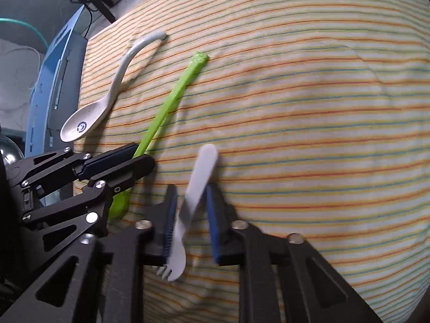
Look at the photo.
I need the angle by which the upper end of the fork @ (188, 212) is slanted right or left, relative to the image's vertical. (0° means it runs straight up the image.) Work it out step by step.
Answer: Ends: upper (207, 142); lower (168, 281)
Result: 16° right
